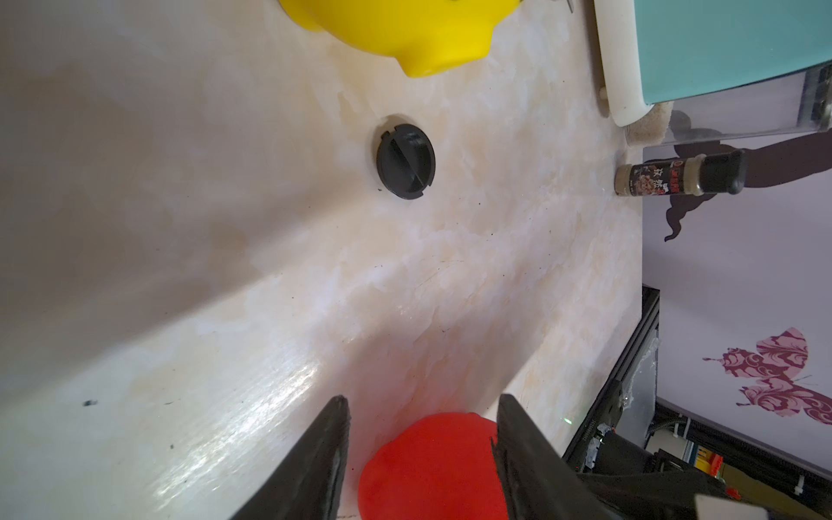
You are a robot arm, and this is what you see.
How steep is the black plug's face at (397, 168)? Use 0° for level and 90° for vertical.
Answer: 7 deg.
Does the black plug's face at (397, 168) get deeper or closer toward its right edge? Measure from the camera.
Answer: Deeper.
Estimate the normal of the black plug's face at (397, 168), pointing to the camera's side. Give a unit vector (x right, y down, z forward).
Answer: x=0.52, y=0.23, z=-0.83
